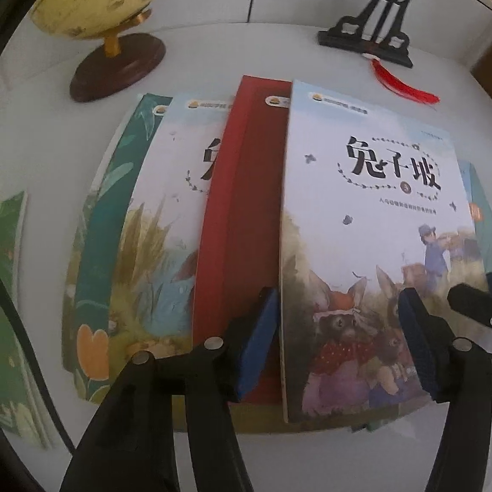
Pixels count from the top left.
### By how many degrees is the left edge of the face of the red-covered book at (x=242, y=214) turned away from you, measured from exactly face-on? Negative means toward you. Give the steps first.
Normal (right, down, forward): x=-0.04, y=-0.32, z=-0.95
Result: 3

